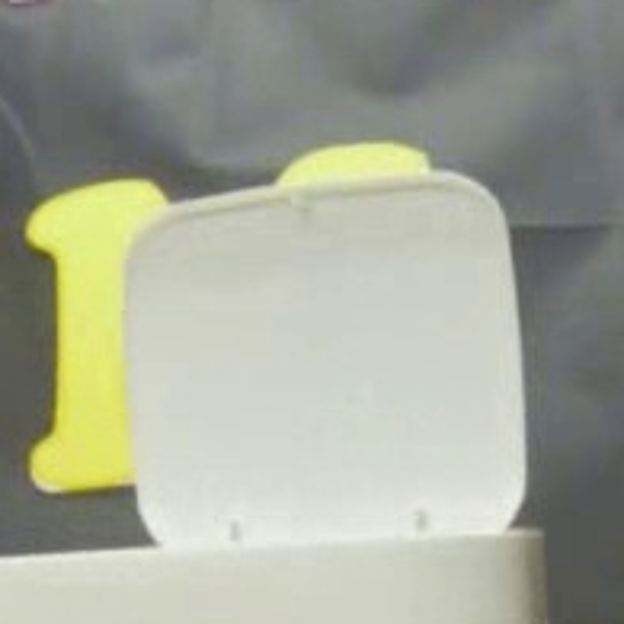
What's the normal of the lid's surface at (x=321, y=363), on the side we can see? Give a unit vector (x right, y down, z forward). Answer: x=-0.29, y=-0.19, z=-0.94
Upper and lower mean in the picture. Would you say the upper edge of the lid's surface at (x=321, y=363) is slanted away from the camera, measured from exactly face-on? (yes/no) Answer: yes
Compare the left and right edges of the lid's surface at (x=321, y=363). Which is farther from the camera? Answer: left
